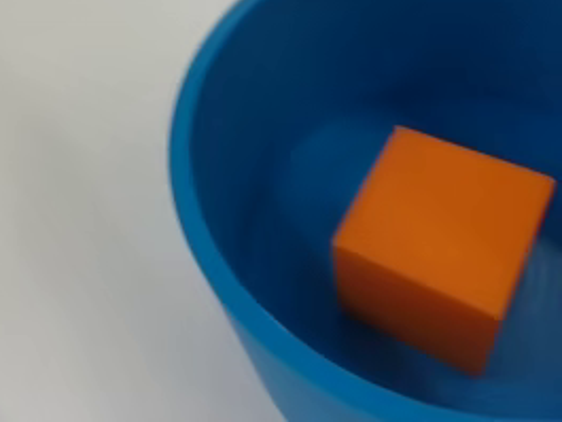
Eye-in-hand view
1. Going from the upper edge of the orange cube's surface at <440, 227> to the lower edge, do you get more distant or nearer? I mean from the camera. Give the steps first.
Normal (right, down, forward): [-0.11, -0.51, -0.85]
Result: Nearer
